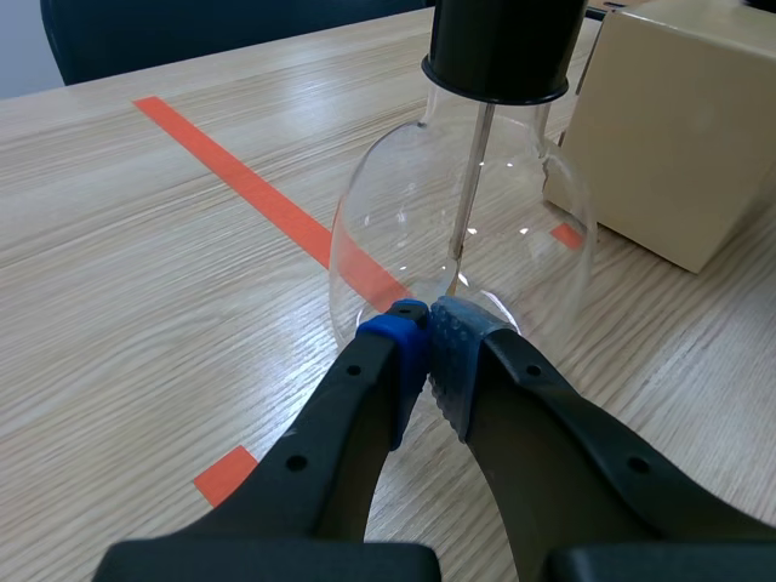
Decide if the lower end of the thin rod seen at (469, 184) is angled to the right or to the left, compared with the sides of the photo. to the left
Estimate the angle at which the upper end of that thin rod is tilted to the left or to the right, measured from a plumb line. 3 deg to the right
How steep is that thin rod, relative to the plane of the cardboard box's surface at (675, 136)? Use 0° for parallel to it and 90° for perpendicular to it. 23 deg
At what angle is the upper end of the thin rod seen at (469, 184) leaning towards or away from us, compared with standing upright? 27 deg away from us
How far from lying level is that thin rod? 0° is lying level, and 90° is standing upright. 63 deg
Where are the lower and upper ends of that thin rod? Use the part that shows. (453, 260) and (488, 103)
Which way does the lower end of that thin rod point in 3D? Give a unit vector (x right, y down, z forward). x=-0.17, y=0.94, z=0.30
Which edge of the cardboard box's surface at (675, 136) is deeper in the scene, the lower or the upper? the lower edge
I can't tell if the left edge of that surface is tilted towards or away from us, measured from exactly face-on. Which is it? away from us
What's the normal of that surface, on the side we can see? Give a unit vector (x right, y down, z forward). x=-0.73, y=0.45, z=-0.52
